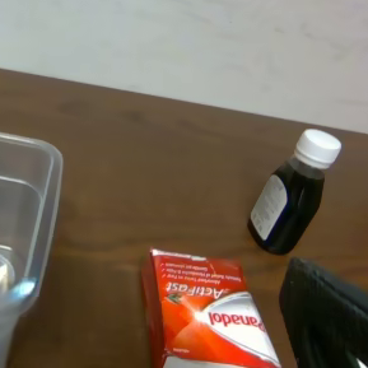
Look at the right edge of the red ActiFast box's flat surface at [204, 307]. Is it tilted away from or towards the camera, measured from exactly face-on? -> away from the camera
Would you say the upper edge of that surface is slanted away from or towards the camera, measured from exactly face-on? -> away from the camera
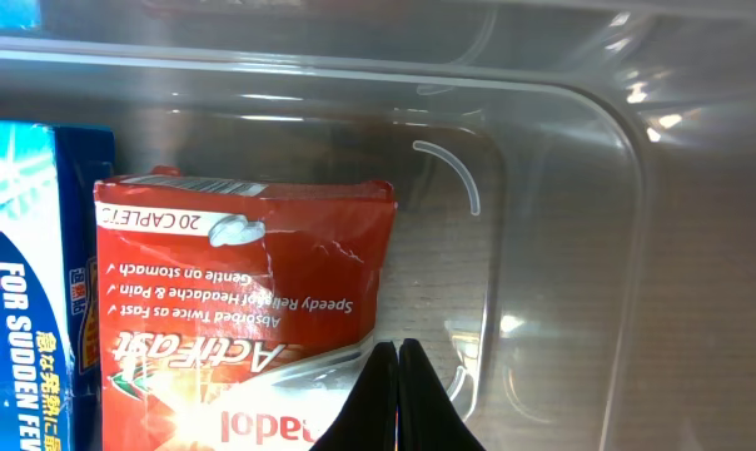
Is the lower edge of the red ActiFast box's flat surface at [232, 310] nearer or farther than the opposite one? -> farther
